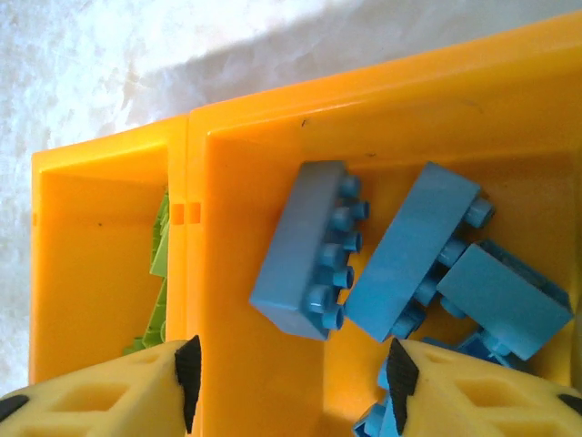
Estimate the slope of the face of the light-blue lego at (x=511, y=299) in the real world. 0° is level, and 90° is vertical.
1 deg
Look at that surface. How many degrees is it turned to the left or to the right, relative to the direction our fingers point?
37 deg left
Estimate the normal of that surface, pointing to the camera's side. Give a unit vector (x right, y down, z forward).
(-0.55, -0.02, -0.83)
